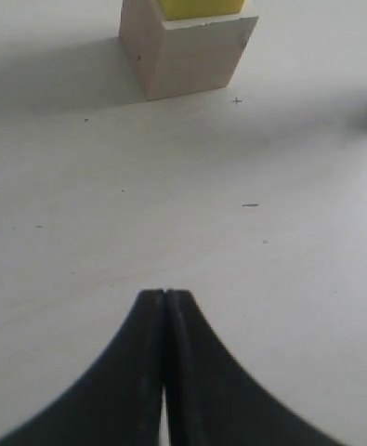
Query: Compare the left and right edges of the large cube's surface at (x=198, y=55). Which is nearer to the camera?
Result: Left
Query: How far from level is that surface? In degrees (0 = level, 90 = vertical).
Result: 90°
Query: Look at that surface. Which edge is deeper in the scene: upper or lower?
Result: Lower
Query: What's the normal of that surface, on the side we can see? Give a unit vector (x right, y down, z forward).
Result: [0.36, 0.87, -0.33]
